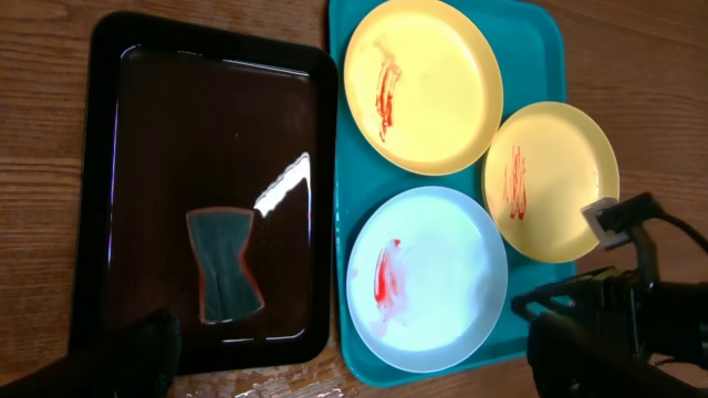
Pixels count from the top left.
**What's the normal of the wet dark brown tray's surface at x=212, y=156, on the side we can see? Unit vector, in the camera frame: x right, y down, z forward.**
x=0.34, y=-0.02, z=-0.94

